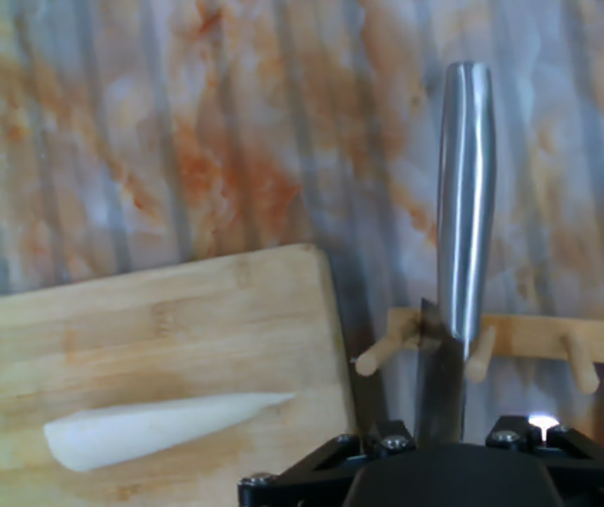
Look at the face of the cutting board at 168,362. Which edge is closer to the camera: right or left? Right.
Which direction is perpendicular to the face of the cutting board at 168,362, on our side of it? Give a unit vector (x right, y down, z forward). [-0.34, 0.00, -0.94]
